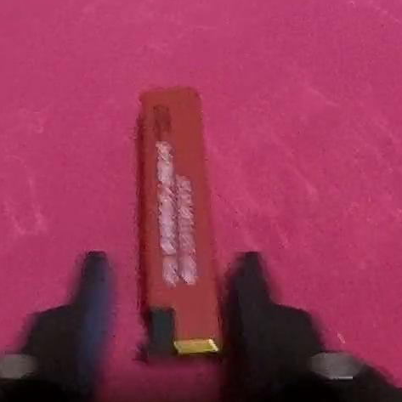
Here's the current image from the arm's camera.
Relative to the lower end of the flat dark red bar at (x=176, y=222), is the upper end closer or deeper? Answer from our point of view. Deeper
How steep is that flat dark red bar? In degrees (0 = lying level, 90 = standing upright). 1 deg
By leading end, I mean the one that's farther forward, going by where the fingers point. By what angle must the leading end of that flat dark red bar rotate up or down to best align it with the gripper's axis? Turn it down by 37 deg
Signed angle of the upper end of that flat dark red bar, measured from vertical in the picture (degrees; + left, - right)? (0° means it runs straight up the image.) 3
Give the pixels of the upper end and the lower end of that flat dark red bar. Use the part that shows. (x=169, y=87) and (x=183, y=357)
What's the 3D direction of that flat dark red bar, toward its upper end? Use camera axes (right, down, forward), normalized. x=-0.07, y=-0.86, z=0.50
